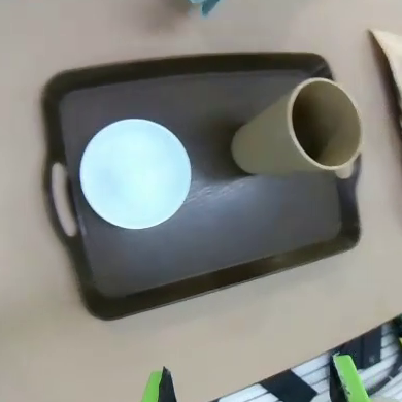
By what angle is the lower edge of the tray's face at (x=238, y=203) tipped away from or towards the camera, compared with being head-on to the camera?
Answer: Towards by 1°.
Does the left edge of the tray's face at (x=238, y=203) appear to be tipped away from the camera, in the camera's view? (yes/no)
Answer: No.
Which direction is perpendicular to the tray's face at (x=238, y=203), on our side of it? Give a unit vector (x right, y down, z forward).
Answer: (0.29, -0.03, -0.96)
